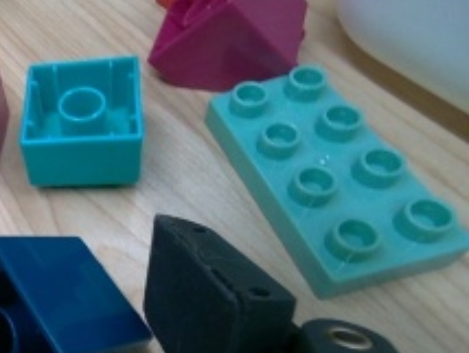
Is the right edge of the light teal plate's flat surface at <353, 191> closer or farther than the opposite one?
farther
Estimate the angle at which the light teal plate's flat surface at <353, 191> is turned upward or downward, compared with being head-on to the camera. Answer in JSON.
{"direction": "up", "degrees": 38}
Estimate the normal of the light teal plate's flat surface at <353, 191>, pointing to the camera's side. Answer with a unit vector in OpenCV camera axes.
[0.17, -0.61, -0.78]
